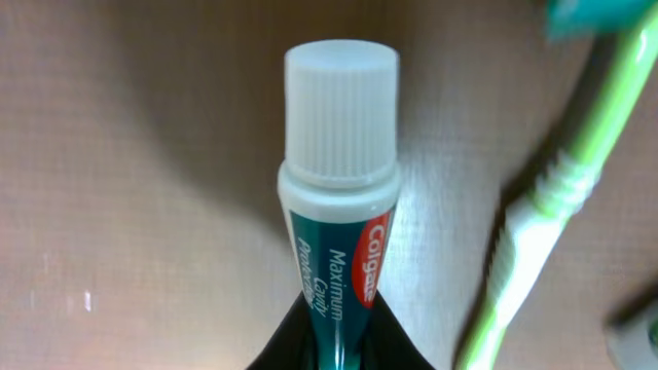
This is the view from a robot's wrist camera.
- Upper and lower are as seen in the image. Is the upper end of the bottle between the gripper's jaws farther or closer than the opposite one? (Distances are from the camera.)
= closer
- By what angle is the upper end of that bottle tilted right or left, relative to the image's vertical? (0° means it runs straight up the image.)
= 0 deg
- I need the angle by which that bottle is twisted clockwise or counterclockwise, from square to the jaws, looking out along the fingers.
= 1 deg counterclockwise
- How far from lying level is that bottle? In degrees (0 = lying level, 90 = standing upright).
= 19 deg
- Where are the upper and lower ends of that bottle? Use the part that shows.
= [338, 40] and [340, 369]
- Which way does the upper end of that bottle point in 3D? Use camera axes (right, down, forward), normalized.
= (-0.02, -0.95, -0.31)
